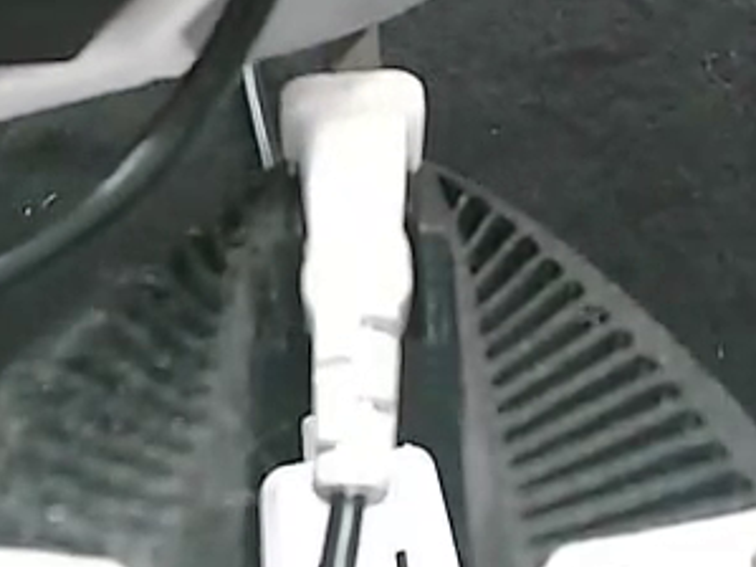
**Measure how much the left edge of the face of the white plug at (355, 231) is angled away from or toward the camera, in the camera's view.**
Toward by 6 deg.

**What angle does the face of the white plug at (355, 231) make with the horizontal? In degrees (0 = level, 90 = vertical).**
10 deg.

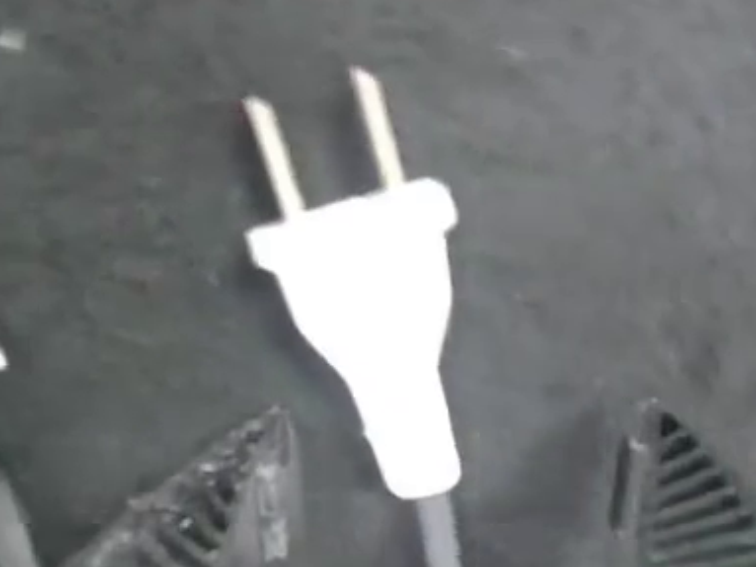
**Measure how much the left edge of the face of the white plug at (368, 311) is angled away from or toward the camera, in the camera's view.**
Away by 1 deg.

